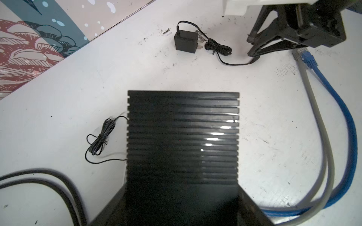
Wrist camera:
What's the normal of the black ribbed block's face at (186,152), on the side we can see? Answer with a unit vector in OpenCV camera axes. (-0.01, -0.01, -1.00)
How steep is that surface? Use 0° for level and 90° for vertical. 24°
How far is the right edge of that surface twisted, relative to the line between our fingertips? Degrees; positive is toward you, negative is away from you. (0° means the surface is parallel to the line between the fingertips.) 2
